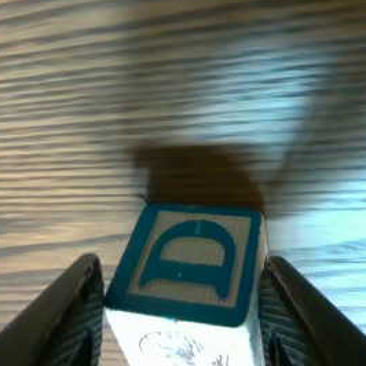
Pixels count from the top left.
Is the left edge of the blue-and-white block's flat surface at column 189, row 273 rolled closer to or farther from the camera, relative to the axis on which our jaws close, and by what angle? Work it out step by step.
Normal (right, down, forward): x=-0.16, y=-0.67, z=-0.72
Line between the fingertips: x=1.00, y=0.01, z=0.00
Result: 10 deg farther
